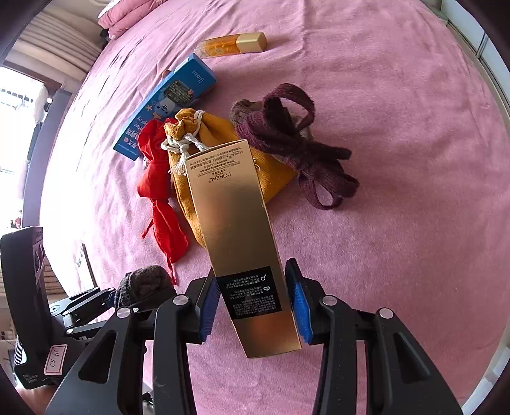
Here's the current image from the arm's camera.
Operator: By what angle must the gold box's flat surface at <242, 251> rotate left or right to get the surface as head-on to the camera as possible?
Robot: Turn it right by 6°.
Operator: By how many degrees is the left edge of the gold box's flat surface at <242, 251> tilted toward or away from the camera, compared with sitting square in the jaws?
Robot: Away from the camera by 3°.
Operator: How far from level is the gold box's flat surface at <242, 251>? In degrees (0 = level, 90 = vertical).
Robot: 20°.
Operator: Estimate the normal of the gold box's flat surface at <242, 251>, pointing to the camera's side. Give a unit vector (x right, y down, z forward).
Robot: (-0.04, 0.01, -1.00)
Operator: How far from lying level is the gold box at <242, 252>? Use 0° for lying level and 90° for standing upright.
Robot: 12°.
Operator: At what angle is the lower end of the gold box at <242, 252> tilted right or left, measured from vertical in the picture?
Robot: Right by 13°.
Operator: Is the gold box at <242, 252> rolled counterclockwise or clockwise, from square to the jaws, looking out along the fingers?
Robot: Counterclockwise.
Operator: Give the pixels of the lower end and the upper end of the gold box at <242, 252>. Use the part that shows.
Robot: <269, 358> and <219, 144>
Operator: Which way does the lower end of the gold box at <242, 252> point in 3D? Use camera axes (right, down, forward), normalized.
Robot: (0.21, 0.98, 0.00)
